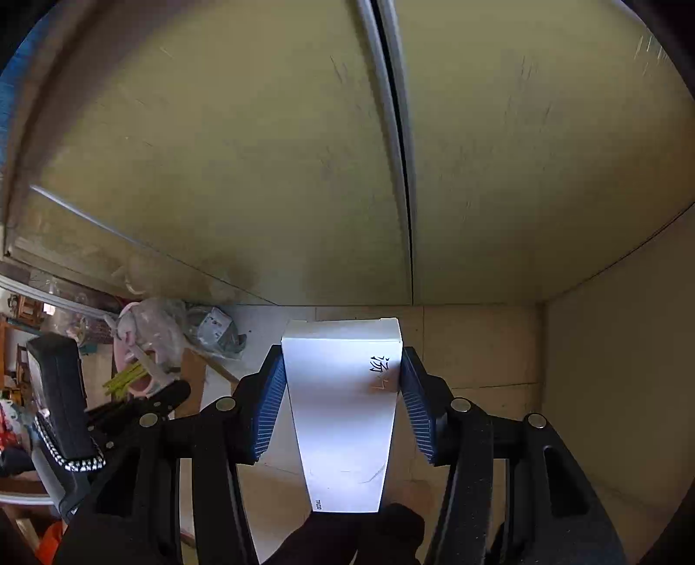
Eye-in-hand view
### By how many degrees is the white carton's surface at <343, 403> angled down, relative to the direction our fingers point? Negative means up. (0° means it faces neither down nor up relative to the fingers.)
0

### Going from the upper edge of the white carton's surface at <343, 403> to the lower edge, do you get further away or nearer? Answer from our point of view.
Further away

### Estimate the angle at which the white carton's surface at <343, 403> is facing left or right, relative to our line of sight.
Left by 1 deg

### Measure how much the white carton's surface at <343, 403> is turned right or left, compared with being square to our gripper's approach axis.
Left by 1 deg

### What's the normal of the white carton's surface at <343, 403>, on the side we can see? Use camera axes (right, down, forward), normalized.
[0.01, 0.24, -0.97]

